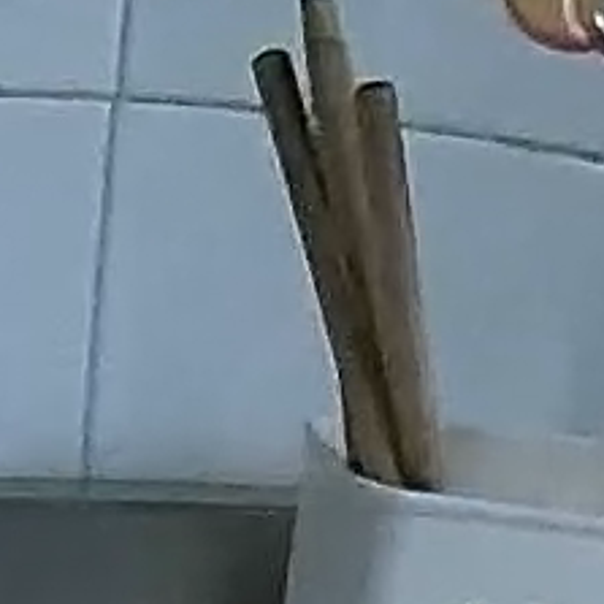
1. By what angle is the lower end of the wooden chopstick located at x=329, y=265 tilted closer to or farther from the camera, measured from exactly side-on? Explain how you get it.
Ends: lower x=385, y=484; upper x=269, y=48
Axis, upper to lower (right, down, forward): x=0.23, y=0.89, z=0.39
Result: farther by 23°
